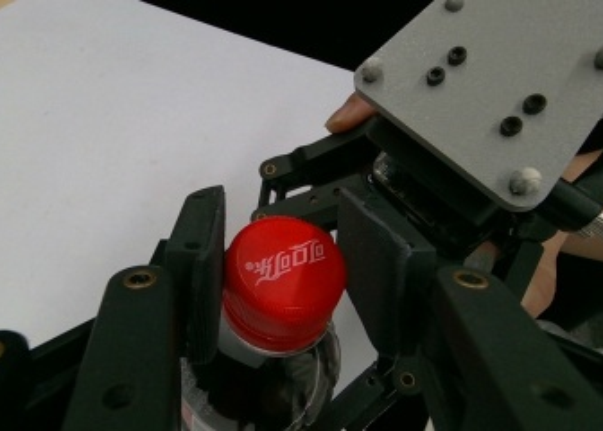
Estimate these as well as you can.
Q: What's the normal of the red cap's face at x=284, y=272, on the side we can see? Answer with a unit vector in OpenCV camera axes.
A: x=0.16, y=-0.53, z=-0.83
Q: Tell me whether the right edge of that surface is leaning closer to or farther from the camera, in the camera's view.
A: Farther
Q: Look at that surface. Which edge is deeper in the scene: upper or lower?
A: Upper
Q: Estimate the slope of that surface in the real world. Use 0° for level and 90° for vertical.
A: 7 degrees
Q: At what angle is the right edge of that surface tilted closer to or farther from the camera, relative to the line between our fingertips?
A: Farther by 4 degrees
